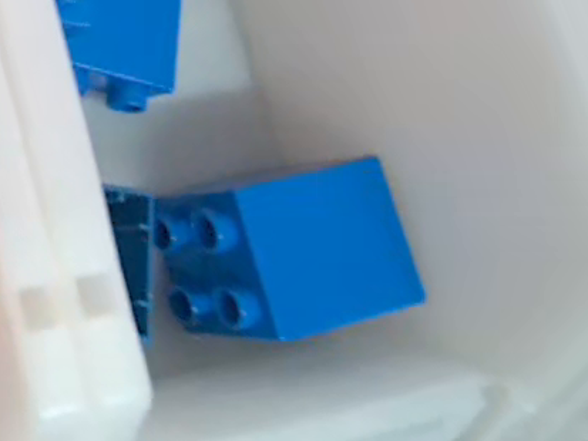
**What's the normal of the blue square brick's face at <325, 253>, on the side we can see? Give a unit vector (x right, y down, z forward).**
x=0.63, y=-0.08, z=-0.77

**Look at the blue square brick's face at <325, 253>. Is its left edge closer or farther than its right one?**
Closer.

